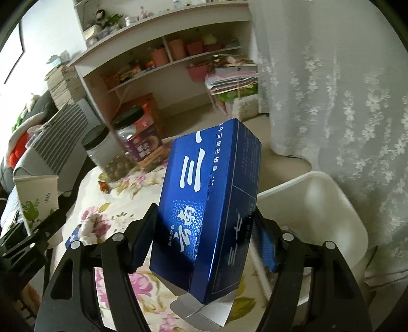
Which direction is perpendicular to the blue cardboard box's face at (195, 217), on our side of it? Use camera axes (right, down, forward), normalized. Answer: x=-0.56, y=-0.34, z=-0.76
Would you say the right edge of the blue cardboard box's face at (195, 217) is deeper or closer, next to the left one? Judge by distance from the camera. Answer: closer
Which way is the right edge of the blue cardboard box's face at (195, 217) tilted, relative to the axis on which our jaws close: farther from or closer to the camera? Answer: closer
